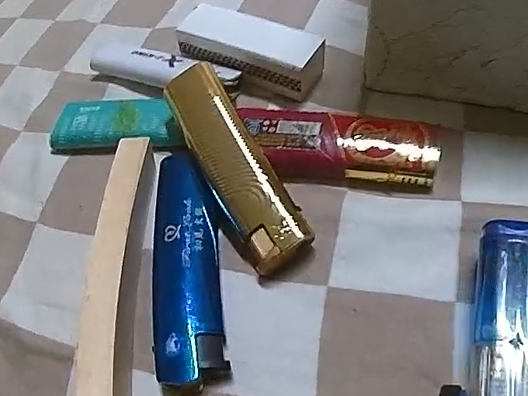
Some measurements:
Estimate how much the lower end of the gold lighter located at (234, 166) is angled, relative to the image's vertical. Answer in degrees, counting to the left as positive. -30
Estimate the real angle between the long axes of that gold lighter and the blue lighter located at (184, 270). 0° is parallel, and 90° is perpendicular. 28°
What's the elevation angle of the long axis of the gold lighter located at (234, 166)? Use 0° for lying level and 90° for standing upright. 13°
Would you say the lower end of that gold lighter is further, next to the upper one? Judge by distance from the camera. No
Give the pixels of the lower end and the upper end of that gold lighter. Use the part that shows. (292, 259) and (183, 72)
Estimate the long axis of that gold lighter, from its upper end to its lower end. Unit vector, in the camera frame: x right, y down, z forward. [0.51, 0.77, -0.38]
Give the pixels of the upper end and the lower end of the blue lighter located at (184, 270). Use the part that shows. (186, 152) and (195, 388)
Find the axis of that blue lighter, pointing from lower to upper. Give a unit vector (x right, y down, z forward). [-0.09, -0.80, 0.59]
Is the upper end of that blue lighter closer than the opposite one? No
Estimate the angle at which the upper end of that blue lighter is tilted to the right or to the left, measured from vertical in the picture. Left by 2°
